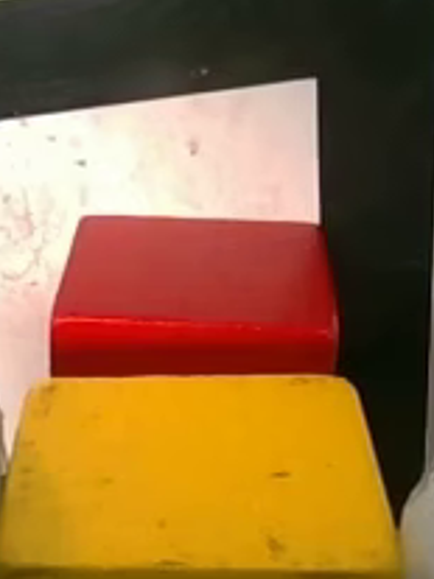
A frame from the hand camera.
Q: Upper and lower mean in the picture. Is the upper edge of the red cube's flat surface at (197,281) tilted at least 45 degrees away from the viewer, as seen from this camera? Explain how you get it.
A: Normal (right, down, forward): x=0.07, y=-0.91, z=-0.40
Result: Yep.
